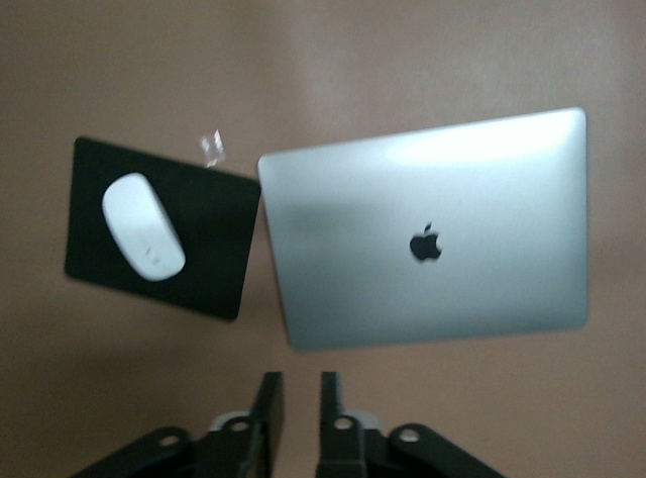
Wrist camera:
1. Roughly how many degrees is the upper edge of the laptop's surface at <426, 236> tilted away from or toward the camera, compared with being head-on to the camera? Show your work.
Normal (right, down, forward): [-0.11, 0.20, -0.97]
Result: 12 deg toward
